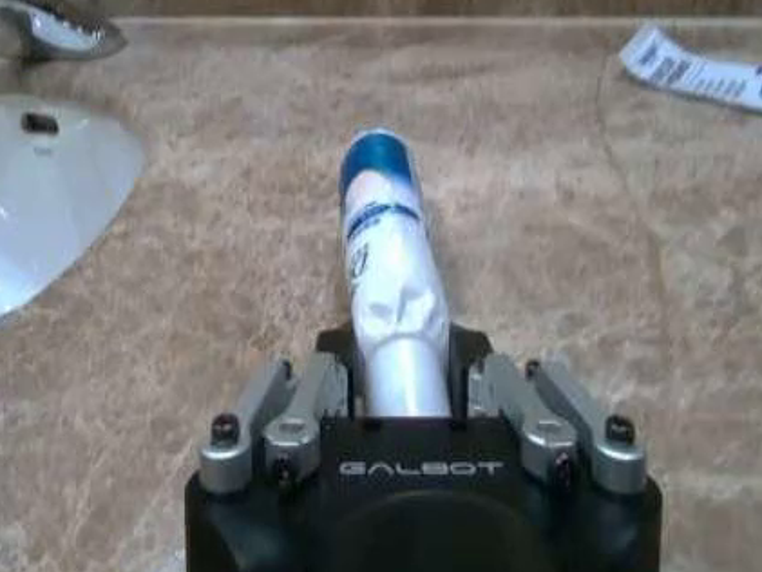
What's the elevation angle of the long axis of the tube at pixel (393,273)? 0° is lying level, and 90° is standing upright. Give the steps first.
Ends: upper (372,128); lower (415,424)
Axis, lower to upper (right, down, forward): [-0.11, -0.65, 0.75]
Up: [-0.32, 0.53, -0.79]
Result: 64 degrees
